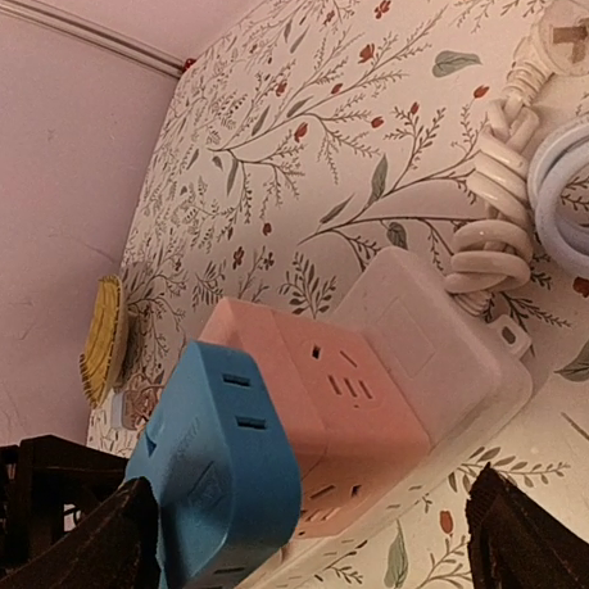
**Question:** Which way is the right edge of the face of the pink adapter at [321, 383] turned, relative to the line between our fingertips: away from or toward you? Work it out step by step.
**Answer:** Normal (right, down, forward): (0.47, -0.74, -0.49)
Line between the fingertips: (1.00, -0.02, -0.04)
Result: away

